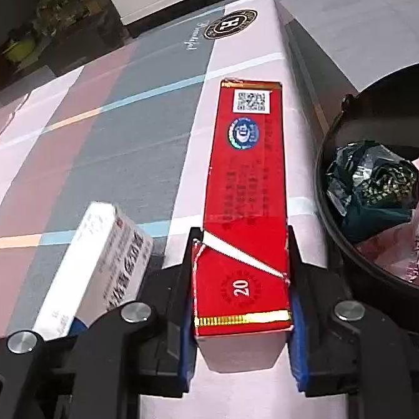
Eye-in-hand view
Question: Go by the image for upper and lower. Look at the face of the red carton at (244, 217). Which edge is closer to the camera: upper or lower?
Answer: lower

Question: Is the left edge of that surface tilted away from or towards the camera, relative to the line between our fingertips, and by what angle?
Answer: towards by 1 degree

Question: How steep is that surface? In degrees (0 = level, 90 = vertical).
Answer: 23 degrees

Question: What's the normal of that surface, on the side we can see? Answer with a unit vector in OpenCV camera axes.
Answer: (-0.05, -0.55, -0.83)

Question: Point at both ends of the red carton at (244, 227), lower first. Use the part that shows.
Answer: (237, 373) and (251, 80)

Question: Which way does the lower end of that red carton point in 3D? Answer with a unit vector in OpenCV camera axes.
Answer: (-0.10, 0.83, -0.54)

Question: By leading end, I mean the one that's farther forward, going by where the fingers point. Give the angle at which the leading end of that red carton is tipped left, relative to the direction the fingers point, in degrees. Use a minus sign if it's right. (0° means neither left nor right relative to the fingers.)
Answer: -3

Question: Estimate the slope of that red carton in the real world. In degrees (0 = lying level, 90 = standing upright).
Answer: 5 degrees

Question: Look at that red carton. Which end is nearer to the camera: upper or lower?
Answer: lower

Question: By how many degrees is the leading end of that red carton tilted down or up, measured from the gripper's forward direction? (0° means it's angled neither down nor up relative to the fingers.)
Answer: up by 32 degrees

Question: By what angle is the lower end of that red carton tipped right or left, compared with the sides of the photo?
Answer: left by 3 degrees

